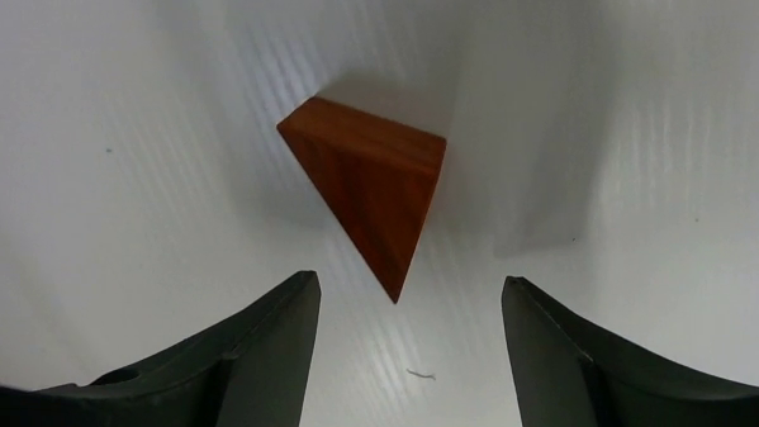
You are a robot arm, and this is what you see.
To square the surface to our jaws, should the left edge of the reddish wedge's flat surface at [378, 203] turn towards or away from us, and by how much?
Turn it towards us by 7°.
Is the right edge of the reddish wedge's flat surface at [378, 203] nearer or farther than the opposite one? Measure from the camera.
Nearer.
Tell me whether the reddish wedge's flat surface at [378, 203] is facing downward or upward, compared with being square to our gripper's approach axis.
Upward.
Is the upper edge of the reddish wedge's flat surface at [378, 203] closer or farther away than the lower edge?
Closer.
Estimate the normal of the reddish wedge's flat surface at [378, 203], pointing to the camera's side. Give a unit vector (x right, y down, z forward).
[-0.17, 0.45, -0.88]
